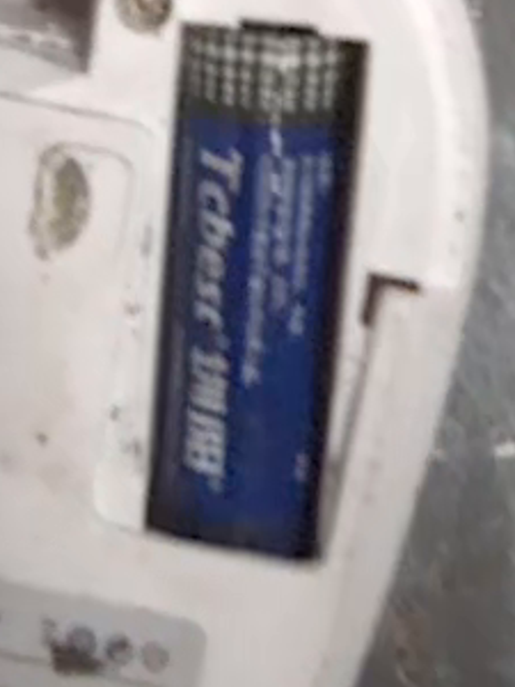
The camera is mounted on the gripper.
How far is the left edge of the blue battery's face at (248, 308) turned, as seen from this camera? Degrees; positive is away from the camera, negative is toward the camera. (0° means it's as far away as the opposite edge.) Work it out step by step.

Normal (right, down, forward): [-0.06, 0.27, -0.96]
Result: 4

